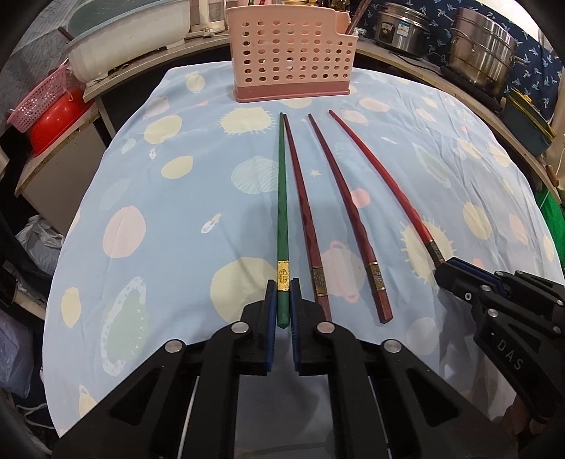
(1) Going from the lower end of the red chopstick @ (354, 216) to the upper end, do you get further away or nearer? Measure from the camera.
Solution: Further away
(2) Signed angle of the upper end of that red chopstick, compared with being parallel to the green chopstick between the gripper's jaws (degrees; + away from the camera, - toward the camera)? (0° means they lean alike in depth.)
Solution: -4
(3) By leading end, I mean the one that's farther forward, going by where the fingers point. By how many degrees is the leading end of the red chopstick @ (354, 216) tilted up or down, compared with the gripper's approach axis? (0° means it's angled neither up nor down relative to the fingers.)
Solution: 42 deg up
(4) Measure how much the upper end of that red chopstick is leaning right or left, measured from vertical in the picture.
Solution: 21 deg left
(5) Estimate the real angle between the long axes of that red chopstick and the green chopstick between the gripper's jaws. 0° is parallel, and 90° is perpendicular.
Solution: 7 deg
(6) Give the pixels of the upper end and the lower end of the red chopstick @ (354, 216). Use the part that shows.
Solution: (308, 114) and (387, 322)
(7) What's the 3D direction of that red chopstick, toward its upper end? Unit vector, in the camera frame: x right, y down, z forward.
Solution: x=-0.13, y=-0.83, z=0.54
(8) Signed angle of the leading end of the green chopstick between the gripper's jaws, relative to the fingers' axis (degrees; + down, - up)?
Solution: -40
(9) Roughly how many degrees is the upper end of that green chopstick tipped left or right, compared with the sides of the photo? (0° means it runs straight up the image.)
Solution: 1 deg left
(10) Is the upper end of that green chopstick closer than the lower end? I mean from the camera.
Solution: No
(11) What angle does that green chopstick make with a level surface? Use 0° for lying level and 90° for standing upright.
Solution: 2 deg
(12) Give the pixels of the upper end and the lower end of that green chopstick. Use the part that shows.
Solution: (281, 112) and (283, 328)
